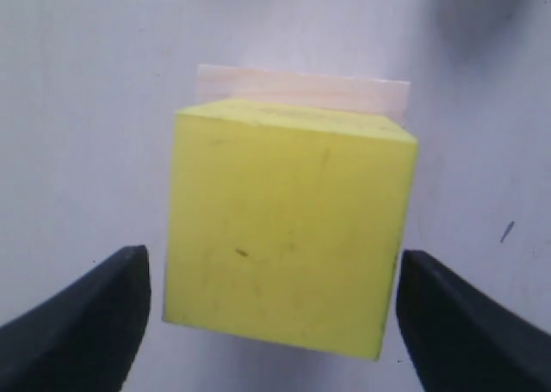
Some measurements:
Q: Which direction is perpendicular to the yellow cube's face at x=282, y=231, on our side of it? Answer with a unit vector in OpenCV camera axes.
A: [-0.13, 0.27, -0.95]
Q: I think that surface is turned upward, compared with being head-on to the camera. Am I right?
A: no
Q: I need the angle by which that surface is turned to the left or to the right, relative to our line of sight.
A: 7° to the left
